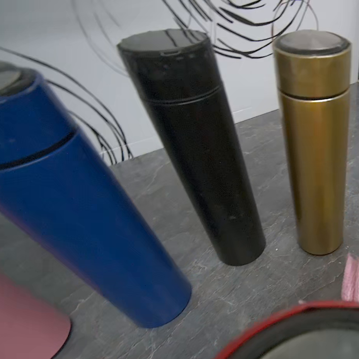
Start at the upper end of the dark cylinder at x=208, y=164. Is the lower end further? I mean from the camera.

yes

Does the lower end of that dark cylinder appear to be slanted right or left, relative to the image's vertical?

right

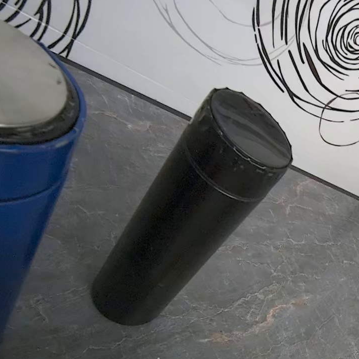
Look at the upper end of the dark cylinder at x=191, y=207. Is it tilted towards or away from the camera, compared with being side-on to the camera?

towards the camera

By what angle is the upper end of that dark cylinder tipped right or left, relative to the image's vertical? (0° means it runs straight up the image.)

34° right

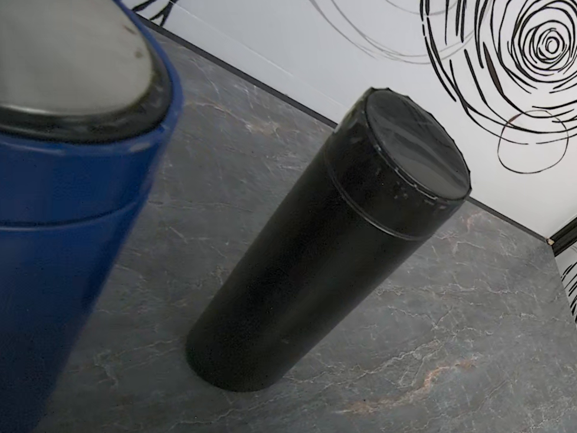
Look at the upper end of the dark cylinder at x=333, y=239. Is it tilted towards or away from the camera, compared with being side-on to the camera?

towards the camera

